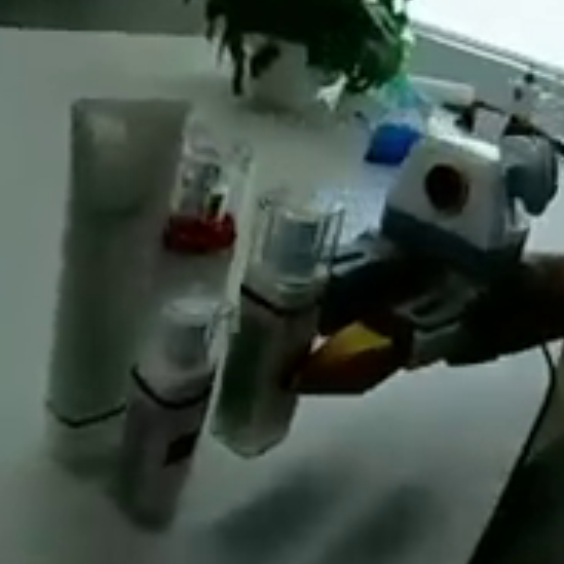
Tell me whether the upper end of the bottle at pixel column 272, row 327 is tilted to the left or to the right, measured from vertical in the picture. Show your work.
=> Ends: upper column 304, row 199; lower column 238, row 453
Result: Right.
